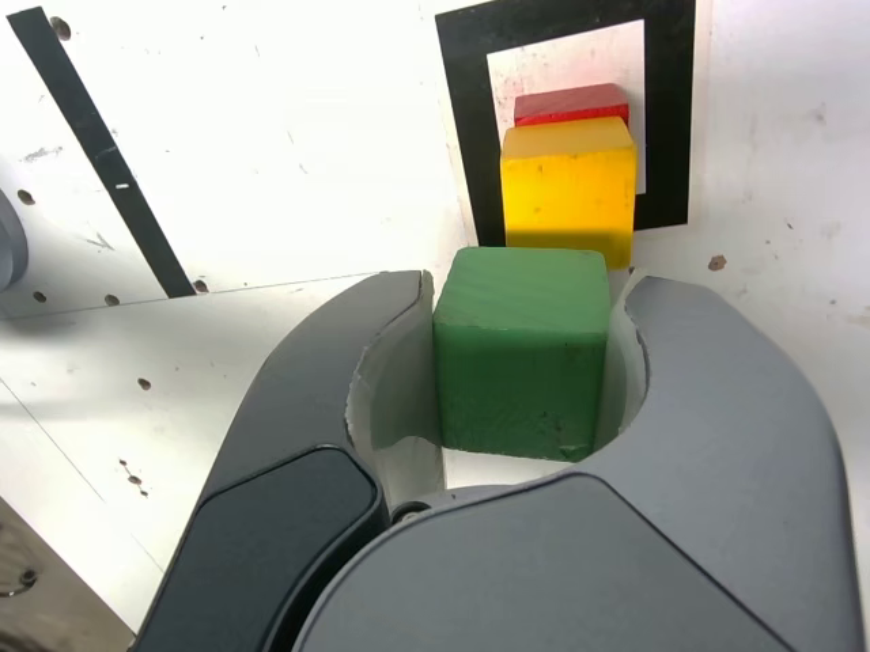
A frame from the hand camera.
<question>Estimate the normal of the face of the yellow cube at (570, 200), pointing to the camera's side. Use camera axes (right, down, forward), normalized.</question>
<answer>[-0.18, 0.51, -0.84]</answer>
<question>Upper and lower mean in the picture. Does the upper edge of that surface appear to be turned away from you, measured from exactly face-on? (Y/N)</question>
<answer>N</answer>
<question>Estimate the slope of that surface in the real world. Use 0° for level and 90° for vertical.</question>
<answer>4 degrees</answer>
